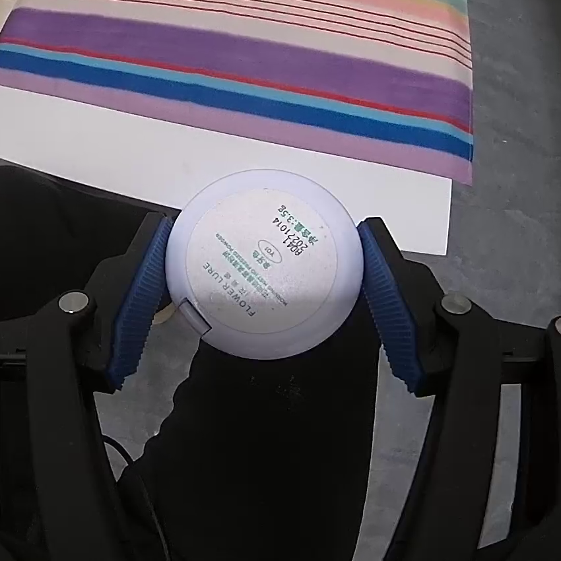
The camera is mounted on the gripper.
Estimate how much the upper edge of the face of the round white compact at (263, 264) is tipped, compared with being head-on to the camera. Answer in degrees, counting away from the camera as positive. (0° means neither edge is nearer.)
5
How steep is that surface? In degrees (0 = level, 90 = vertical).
2°
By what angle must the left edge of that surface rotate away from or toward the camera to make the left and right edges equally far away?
turn it toward the camera by 2°
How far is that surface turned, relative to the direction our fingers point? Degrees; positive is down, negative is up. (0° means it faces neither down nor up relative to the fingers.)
-40
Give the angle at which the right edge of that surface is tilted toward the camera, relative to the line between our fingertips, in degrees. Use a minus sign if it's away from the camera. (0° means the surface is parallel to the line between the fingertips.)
3
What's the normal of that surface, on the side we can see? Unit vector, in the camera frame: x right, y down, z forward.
x=0.00, y=-0.05, z=-1.00
